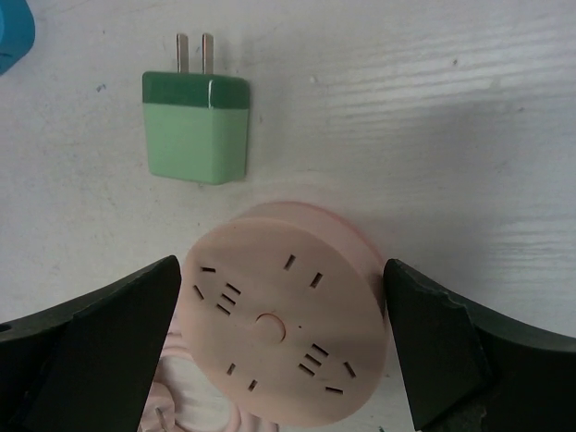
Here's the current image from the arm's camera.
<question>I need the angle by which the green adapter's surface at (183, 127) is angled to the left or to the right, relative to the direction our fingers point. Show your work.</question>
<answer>Normal (right, down, forward): x=-0.39, y=0.26, z=-0.89
Fingers: x=0.02, y=-0.76, z=0.66
Result: 25 degrees left</answer>
